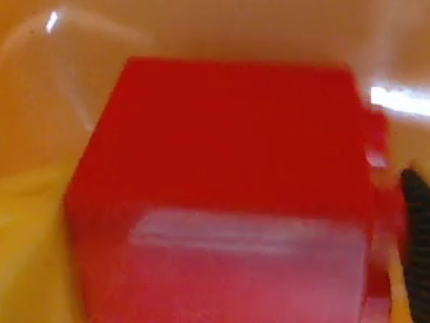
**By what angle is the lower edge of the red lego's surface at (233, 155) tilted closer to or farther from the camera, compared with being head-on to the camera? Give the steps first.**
Normal (right, down, forward): [-0.01, -0.68, -0.74]
Result: closer by 43°

